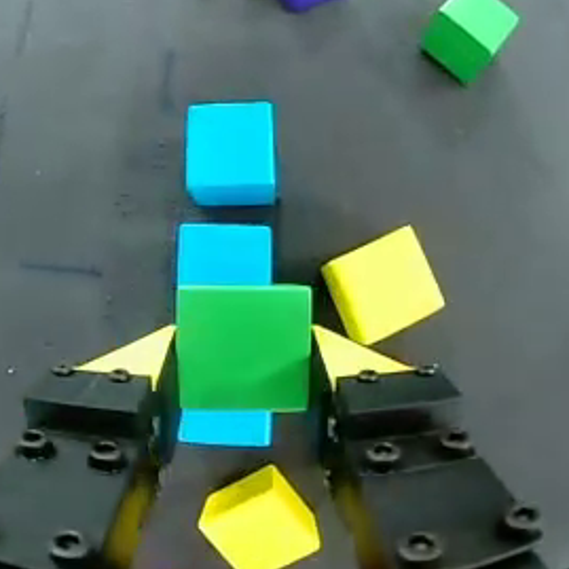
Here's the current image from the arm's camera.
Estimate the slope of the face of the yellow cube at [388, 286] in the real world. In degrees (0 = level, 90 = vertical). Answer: 1°
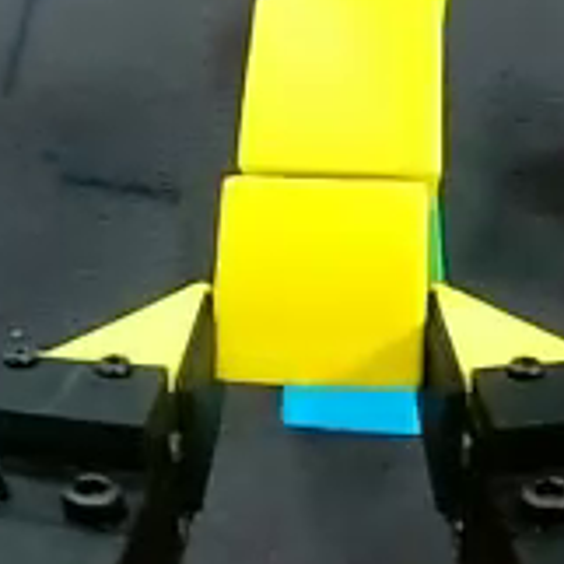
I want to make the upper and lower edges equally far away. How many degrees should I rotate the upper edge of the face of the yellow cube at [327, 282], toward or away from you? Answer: turn it away from me by 12°
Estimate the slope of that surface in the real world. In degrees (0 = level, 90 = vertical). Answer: 19°
